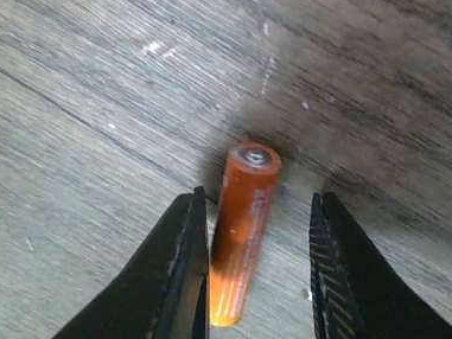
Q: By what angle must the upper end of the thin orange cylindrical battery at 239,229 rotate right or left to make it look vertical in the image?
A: turn it left by 10°
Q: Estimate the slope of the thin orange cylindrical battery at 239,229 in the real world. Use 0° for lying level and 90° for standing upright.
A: 2°
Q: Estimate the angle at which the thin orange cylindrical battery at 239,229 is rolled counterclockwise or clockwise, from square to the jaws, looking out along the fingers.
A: clockwise by 10°
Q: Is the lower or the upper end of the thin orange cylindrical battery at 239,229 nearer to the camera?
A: upper
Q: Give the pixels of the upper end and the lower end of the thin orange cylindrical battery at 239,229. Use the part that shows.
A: 255,142 and 222,326
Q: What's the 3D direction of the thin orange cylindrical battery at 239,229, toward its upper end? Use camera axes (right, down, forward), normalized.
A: [0.12, -0.82, -0.56]
